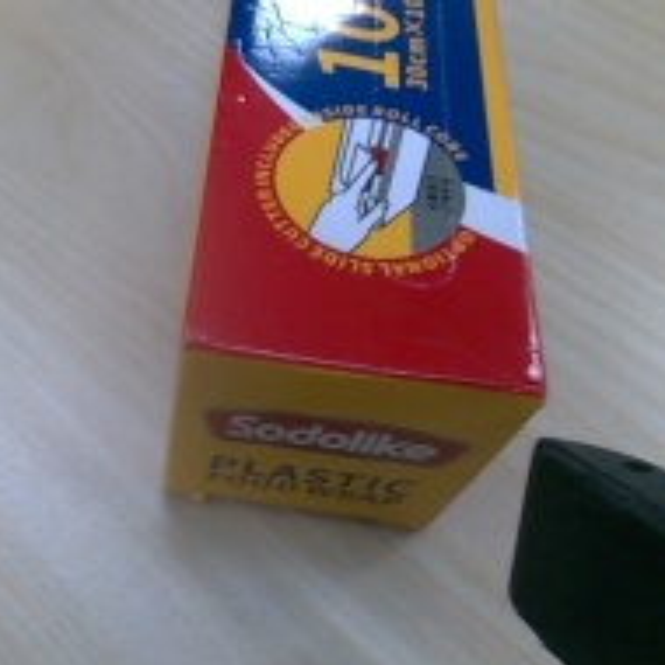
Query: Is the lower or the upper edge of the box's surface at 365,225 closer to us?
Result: the lower edge
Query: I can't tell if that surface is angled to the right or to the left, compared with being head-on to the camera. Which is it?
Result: to the right
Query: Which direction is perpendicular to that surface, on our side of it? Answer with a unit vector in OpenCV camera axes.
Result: x=0.23, y=-0.55, z=-0.81
